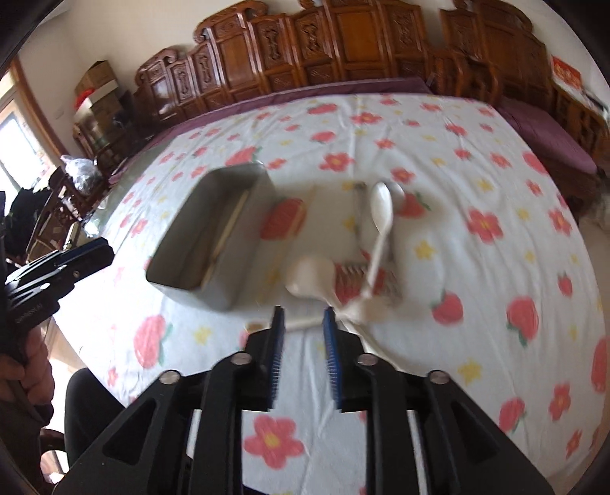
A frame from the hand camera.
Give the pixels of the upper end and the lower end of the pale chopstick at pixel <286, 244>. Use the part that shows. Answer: <314, 184> and <259, 304>
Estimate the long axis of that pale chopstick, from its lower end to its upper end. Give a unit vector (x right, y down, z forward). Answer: x=0.33, y=-0.80, z=0.49
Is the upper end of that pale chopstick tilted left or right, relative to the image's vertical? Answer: right
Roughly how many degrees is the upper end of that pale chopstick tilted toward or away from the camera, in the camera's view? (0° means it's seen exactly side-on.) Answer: 31° away from the camera
